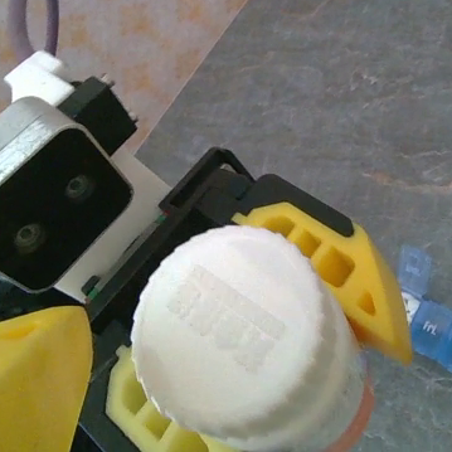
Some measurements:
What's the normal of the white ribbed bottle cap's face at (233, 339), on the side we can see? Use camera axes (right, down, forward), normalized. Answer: [-0.25, -0.35, -0.90]
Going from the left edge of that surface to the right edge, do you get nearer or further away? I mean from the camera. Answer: nearer
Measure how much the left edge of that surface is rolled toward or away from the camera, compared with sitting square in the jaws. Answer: away by 8°
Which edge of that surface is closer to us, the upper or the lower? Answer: lower
